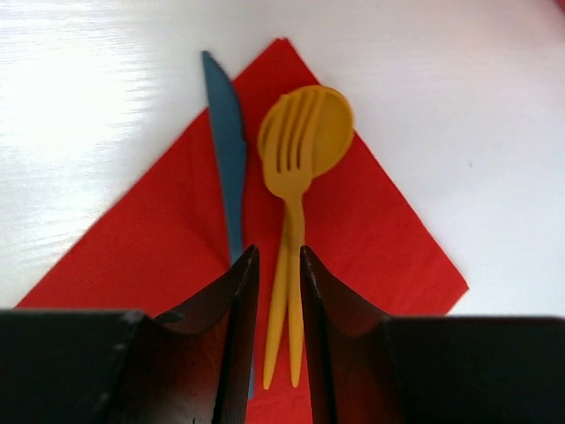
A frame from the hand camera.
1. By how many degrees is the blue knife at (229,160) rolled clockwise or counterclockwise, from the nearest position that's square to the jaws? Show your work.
Ends: upper (220,50); lower (238,262)
Axis, lower to upper (right, down, forward): (-0.03, -0.93, -0.37)
Fingers: (0.01, -0.77, 0.64)
Result: Counterclockwise by 2 degrees.
